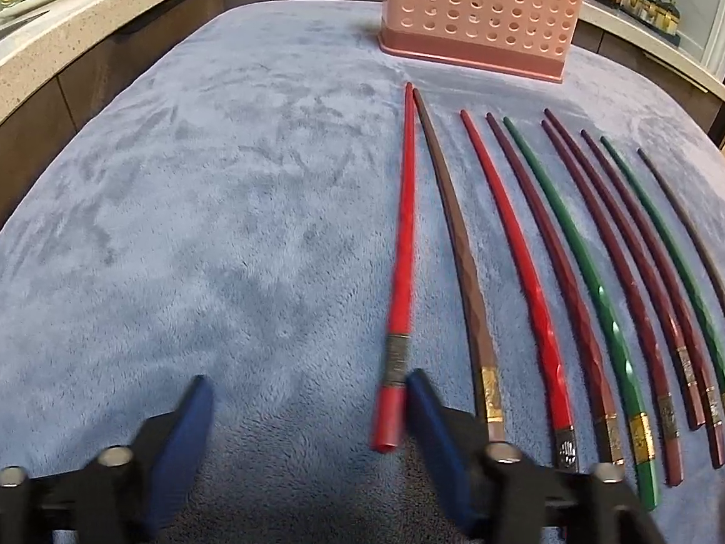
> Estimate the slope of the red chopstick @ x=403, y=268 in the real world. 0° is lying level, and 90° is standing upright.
0 deg
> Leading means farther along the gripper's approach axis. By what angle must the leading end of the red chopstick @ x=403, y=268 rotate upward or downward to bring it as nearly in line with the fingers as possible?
turn it 39 deg down
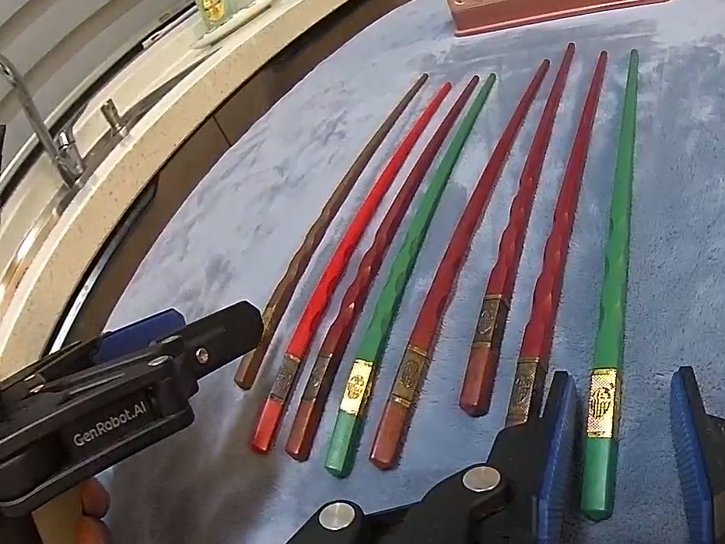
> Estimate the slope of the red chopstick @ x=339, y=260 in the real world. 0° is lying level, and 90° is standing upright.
0 deg
